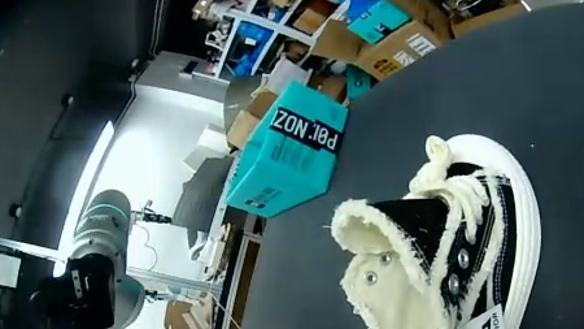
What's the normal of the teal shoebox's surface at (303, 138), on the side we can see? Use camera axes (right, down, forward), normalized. [0.40, -0.32, -0.86]
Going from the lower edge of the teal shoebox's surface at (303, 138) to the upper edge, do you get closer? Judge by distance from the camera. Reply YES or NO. NO
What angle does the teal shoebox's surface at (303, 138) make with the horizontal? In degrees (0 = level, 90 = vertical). 90°
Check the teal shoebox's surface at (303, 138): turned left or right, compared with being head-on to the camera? right
